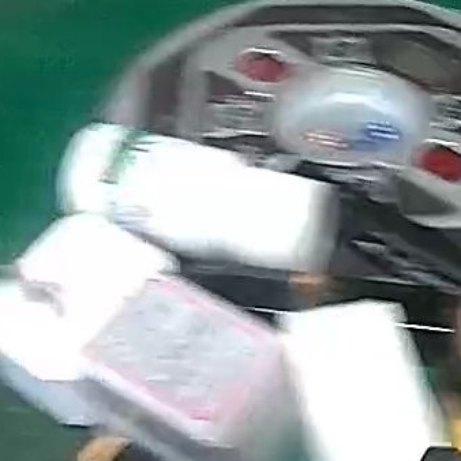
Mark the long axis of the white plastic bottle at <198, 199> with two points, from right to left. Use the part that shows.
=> <334, 243> and <64, 154>
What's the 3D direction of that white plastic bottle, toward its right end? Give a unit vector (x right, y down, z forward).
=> [0.93, 0.28, -0.25]
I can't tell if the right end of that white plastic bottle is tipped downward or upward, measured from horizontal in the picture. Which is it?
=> down
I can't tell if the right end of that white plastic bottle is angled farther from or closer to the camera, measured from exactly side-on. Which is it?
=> closer
